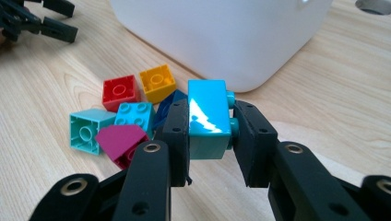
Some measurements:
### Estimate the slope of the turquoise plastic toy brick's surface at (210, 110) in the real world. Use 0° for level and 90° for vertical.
2 deg

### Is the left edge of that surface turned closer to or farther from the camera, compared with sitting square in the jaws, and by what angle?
farther from the camera by 3 deg

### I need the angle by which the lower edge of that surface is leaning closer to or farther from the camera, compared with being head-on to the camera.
closer to the camera by 36 deg

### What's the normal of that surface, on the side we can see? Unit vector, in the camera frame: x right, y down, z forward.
(-0.04, -0.59, -0.81)

